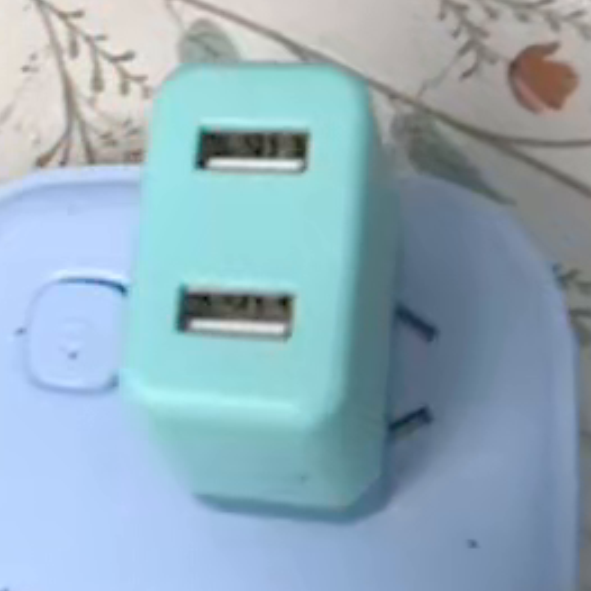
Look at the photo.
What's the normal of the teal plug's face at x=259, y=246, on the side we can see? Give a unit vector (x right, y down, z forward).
(-0.14, -0.34, -0.93)

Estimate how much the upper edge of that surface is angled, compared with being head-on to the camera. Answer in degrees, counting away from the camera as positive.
22

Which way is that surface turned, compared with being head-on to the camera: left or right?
Left.

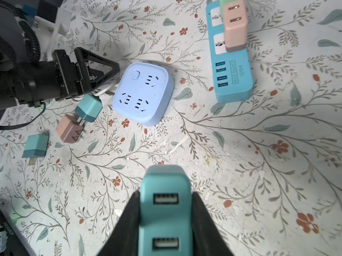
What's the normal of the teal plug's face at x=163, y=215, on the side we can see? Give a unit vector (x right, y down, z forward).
(0.03, -0.12, -0.99)

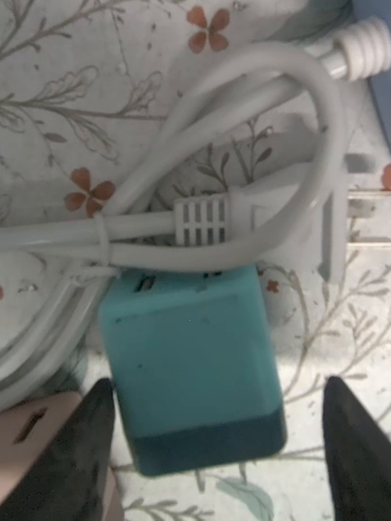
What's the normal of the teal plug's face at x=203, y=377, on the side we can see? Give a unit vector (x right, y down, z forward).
(-0.09, 0.32, -0.94)

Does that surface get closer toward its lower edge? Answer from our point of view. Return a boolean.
False

